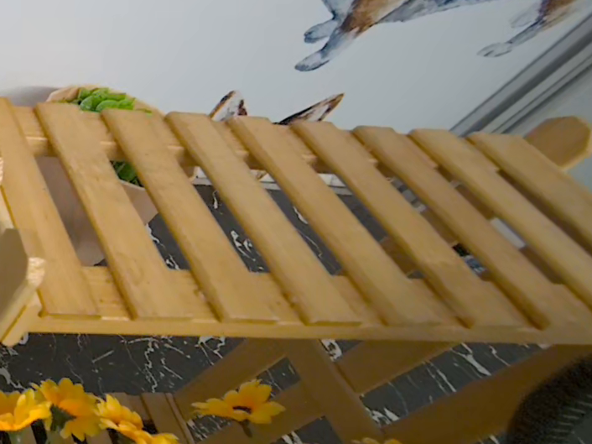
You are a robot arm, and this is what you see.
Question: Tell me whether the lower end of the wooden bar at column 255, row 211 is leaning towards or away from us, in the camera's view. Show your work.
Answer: Ends: lower column 340, row 329; upper column 180, row 107
Axis, upper to lower (right, down, forward): x=0.47, y=0.76, z=-0.45
Result: Towards

